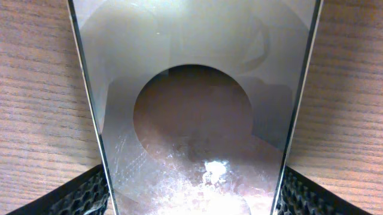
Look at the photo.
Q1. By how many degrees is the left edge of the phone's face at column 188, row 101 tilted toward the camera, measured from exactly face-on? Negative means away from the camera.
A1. 0

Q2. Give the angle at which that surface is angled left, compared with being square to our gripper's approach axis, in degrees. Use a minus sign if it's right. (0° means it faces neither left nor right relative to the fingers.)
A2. -1

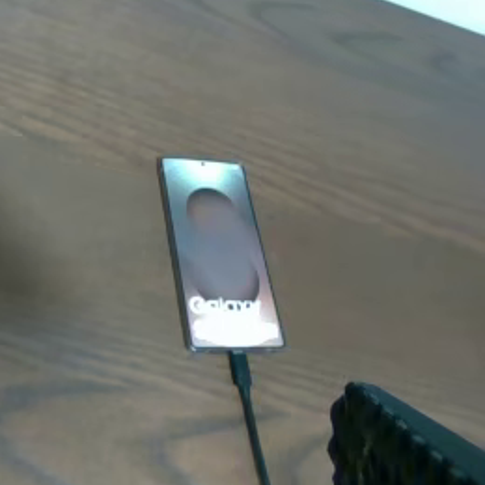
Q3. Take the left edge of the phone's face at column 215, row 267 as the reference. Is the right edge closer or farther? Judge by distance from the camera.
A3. farther

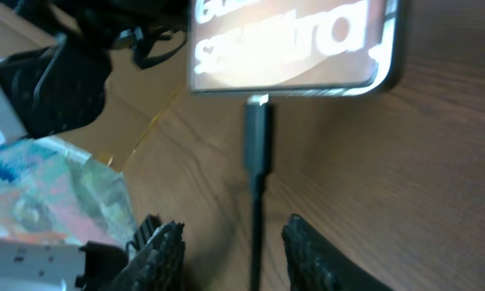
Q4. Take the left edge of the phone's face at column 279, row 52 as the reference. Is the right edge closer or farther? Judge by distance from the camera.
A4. closer

